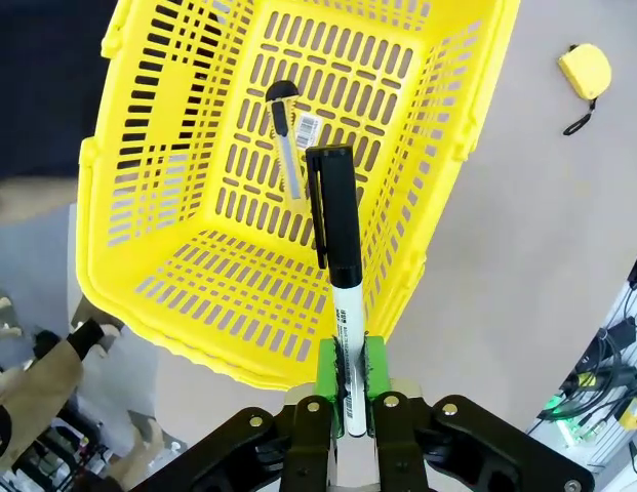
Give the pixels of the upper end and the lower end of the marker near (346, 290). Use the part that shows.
(329, 145) and (361, 436)

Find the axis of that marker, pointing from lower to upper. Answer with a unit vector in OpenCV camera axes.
(-0.13, -0.94, -0.31)

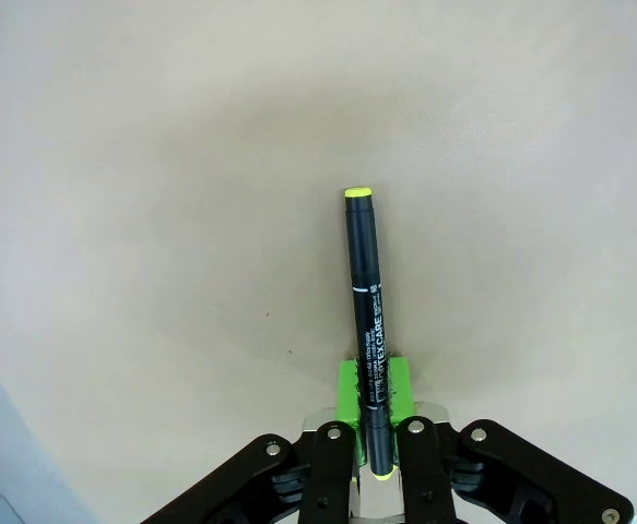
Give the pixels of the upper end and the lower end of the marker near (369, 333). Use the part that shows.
(357, 187) and (380, 478)

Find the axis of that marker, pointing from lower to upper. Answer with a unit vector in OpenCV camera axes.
(-0.10, -0.99, -0.11)

